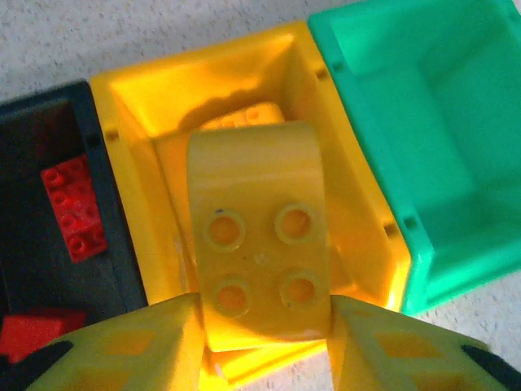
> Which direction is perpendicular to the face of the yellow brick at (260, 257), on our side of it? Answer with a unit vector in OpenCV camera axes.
[0.02, 0.15, -0.99]
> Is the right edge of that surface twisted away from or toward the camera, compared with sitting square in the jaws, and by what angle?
2 deg away
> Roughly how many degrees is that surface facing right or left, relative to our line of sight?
1 deg right
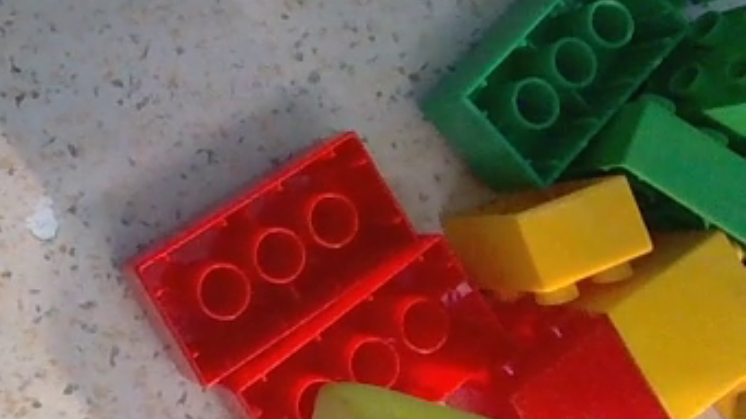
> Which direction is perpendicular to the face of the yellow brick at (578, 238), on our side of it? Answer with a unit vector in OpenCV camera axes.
[0.46, -0.05, -0.88]
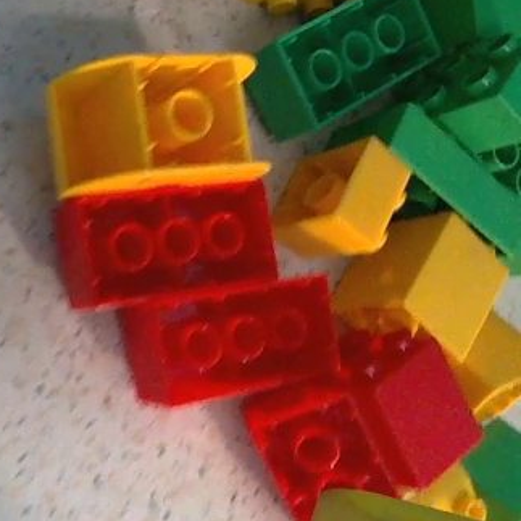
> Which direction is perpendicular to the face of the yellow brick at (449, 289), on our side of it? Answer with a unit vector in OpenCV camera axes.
[0.62, -0.09, -0.78]
